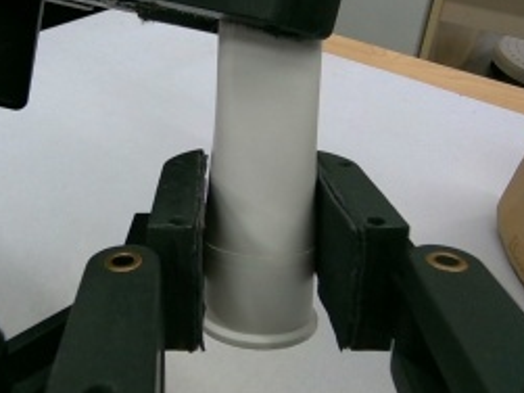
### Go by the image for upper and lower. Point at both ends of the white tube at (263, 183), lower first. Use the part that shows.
(258, 348) and (268, 23)

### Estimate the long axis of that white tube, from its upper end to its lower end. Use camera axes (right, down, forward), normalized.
(-0.03, 1.00, 0.08)

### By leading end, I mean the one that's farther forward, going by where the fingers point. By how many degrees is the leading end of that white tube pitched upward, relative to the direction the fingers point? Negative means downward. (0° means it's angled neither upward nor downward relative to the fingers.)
72

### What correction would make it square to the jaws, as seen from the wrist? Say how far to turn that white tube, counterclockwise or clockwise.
turn it 2° counterclockwise

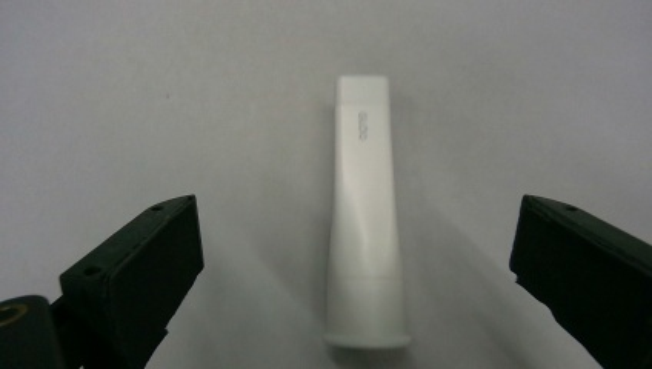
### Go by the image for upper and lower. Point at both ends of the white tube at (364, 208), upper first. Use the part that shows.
(364, 75) and (364, 348)

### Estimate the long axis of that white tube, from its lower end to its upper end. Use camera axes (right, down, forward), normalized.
(0.03, -0.97, 0.26)

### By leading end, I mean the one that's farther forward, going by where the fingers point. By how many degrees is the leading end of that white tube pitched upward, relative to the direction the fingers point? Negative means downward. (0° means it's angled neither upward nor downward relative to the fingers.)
57

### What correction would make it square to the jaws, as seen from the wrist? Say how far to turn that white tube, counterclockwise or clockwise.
turn it 2° counterclockwise

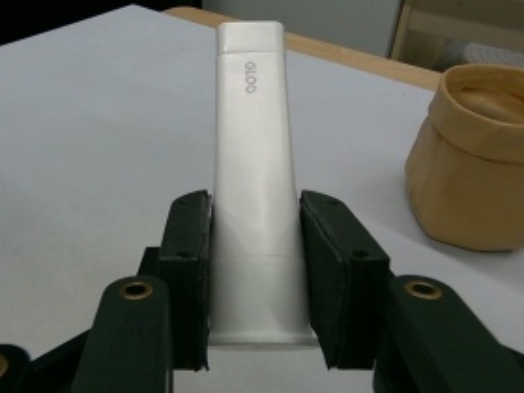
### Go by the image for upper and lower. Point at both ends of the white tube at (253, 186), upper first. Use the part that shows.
(250, 22) and (256, 347)

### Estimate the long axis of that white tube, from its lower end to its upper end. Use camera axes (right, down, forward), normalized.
(-0.03, -0.92, 0.38)

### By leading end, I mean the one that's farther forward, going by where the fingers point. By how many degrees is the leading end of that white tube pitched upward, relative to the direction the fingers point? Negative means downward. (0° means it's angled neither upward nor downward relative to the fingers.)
50

